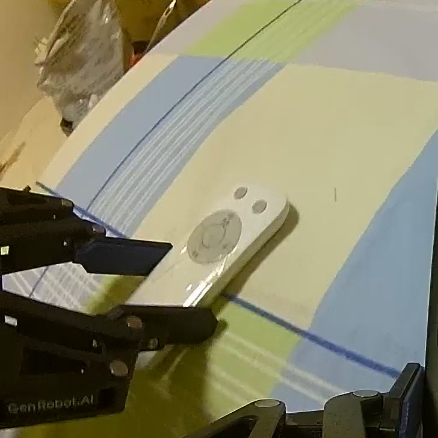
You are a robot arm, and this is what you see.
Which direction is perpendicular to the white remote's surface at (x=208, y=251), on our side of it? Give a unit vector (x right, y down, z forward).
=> x=-0.42, y=-0.59, z=-0.69
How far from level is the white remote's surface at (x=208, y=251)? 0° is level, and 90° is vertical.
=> 3°
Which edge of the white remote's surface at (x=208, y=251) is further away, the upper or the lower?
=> the upper edge
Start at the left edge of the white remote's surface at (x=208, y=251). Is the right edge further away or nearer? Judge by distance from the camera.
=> nearer
